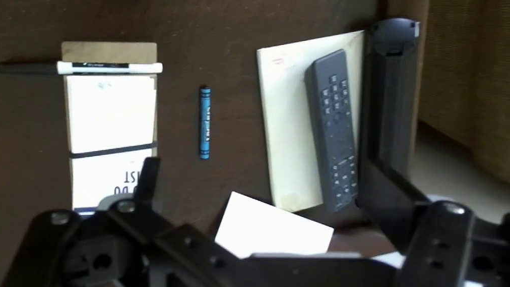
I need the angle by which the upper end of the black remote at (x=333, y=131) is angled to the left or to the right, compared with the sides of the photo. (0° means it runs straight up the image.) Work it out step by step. Ends: upper (x=325, y=52); lower (x=342, y=212)
Result: left by 6 degrees
